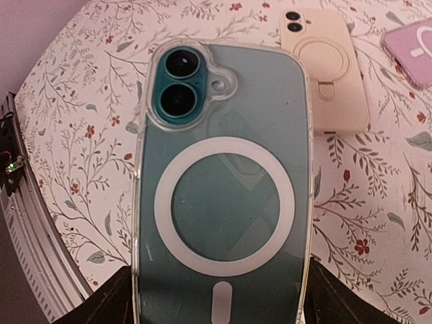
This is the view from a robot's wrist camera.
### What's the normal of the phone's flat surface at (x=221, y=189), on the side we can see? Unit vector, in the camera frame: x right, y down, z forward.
(0.04, -0.14, -0.99)

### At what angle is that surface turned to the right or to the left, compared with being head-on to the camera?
right by 4 deg

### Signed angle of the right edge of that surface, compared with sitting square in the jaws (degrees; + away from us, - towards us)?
3

